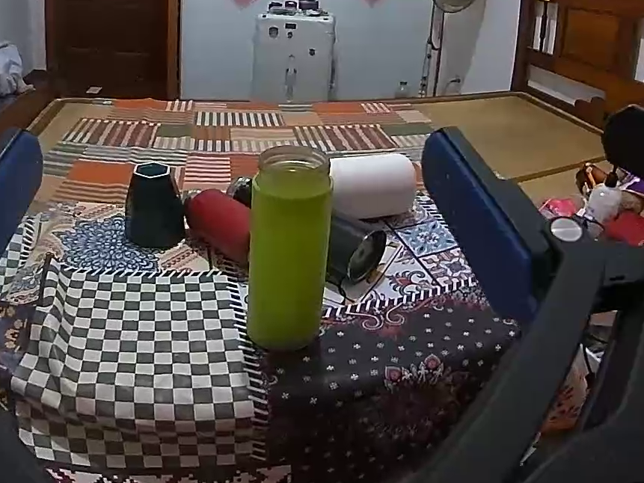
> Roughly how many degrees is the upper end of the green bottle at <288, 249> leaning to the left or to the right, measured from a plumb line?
0°
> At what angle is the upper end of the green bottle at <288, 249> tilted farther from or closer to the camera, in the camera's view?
closer by 32°
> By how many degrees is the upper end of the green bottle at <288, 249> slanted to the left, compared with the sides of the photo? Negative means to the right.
-5
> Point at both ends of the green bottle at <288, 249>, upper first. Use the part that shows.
<296, 146> and <278, 350>
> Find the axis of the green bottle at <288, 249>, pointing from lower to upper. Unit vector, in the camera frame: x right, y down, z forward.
[0.08, -0.87, -0.49]
